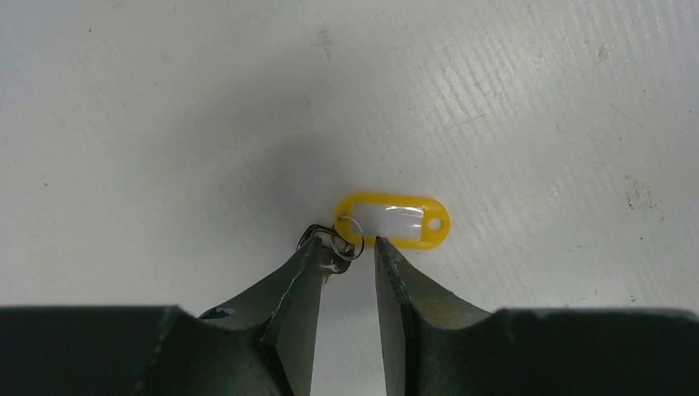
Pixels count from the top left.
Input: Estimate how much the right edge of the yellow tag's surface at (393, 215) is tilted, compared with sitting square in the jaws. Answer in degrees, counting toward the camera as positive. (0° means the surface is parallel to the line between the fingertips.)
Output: 5
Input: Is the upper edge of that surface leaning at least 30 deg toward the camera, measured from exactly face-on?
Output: no
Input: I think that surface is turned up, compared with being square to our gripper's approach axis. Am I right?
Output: yes
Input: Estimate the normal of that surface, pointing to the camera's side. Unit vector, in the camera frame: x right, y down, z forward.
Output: x=-0.11, y=0.27, z=-0.96
